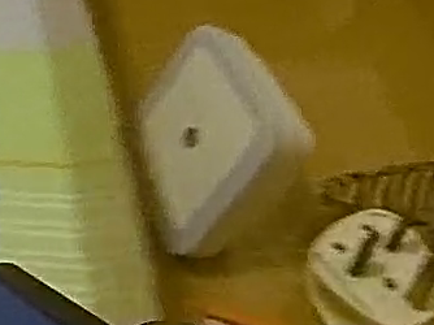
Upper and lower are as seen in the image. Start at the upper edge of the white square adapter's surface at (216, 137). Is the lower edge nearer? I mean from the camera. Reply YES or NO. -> YES
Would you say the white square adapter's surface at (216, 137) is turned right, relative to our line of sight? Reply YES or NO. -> NO
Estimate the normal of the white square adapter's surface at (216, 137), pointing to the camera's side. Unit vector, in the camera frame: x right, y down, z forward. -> x=-0.66, y=-0.21, z=-0.72
